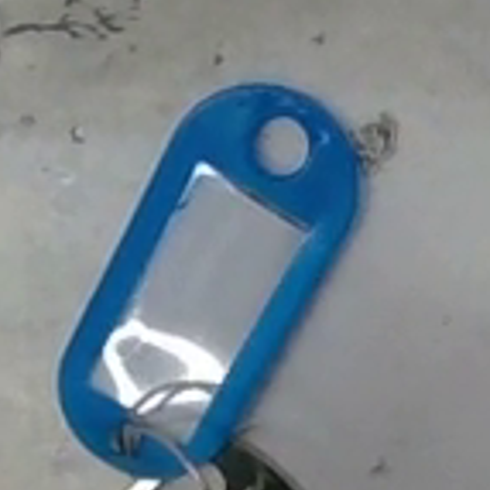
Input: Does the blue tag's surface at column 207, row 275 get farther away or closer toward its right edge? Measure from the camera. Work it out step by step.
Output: Normal (right, down, forward): [-0.21, 0.19, -0.96]
Result: Closer.
